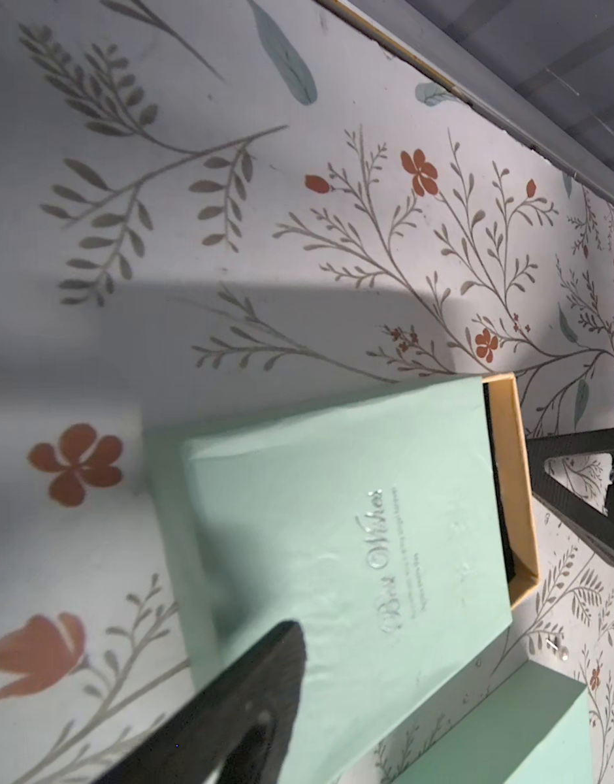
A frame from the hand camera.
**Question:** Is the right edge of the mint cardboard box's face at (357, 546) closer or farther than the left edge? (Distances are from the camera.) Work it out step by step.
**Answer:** Normal (right, down, forward): x=0.41, y=-0.03, z=-0.91
Result: Farther

